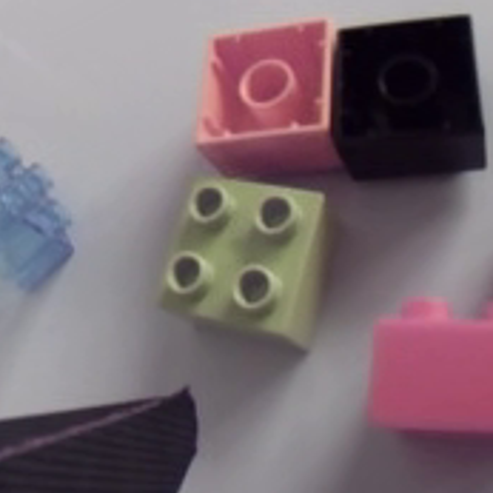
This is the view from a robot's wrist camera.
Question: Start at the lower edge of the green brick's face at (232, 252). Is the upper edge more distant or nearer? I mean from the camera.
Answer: More distant.

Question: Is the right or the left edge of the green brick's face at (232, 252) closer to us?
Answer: The right edge.

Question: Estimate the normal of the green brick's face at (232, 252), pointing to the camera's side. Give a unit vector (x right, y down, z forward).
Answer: (-0.34, -0.32, -0.88)

